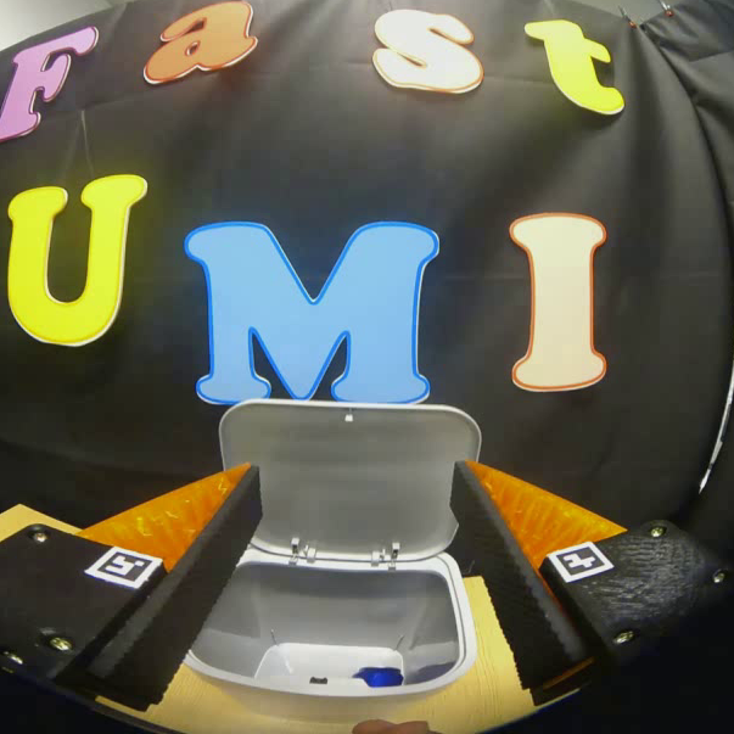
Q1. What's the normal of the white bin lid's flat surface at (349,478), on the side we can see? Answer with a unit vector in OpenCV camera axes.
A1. x=0.07, y=0.38, z=-0.92

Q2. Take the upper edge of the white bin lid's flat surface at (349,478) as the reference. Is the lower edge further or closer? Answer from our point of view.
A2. further

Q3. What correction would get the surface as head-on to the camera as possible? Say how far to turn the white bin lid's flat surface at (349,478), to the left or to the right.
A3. turn it to the left by 3°

